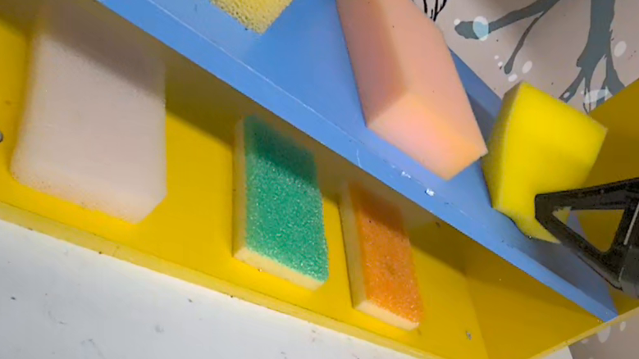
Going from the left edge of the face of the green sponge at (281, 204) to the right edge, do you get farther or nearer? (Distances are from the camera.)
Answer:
Farther
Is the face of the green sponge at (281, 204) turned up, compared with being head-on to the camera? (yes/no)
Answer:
Yes
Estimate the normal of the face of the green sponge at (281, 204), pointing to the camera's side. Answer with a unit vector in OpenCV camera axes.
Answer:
x=0.66, y=-0.54, z=-0.53
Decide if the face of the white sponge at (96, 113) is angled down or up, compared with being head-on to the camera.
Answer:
Up
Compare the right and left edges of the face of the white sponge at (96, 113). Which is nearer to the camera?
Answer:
Left
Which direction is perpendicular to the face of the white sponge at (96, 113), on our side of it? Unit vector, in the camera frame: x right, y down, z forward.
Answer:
x=0.67, y=-0.52, z=-0.52
